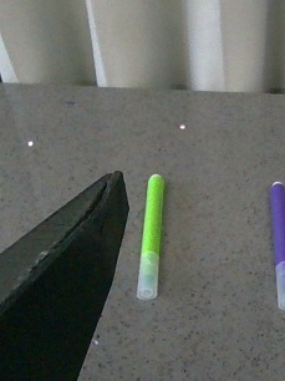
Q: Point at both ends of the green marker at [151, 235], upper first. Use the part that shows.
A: [156, 174] and [146, 299]
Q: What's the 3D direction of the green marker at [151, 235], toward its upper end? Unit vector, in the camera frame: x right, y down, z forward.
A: x=0.06, y=-0.68, z=0.73
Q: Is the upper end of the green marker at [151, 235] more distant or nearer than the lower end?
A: more distant
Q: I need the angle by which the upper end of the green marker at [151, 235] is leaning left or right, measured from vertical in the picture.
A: right by 4 deg
